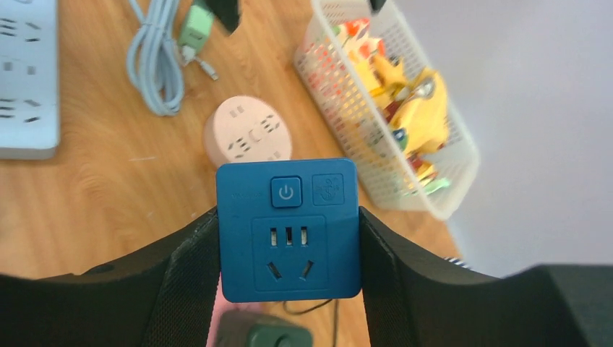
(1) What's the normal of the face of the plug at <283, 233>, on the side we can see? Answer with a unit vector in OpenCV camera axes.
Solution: [-0.02, -0.10, -1.00]
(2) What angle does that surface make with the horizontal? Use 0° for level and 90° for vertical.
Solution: 44°.
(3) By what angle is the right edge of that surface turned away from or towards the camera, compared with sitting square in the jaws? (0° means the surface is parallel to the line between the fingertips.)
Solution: Towards by 2°.
